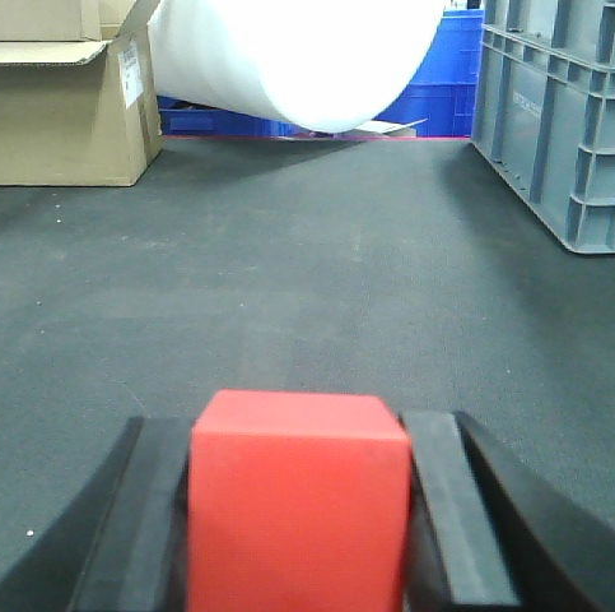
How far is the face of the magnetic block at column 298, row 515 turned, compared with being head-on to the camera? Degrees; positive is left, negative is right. -1
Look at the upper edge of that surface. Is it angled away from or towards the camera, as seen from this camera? towards
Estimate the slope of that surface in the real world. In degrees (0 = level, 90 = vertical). 70 degrees
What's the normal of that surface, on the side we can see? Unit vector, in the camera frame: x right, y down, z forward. x=0.03, y=0.16, z=-0.99
